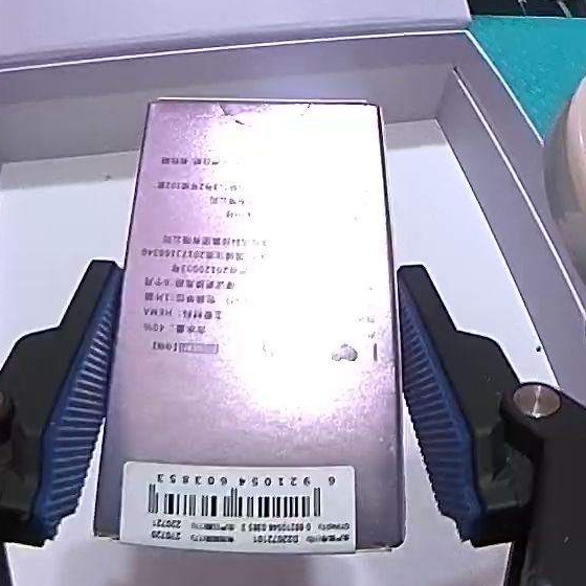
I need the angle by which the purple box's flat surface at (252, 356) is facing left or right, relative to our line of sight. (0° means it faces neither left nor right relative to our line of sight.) 1° right
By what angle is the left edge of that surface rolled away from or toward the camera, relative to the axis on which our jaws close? 1° away from the camera
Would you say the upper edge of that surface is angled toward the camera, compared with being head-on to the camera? No
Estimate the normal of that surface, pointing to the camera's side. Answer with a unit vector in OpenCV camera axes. (0.06, -0.35, -0.93)
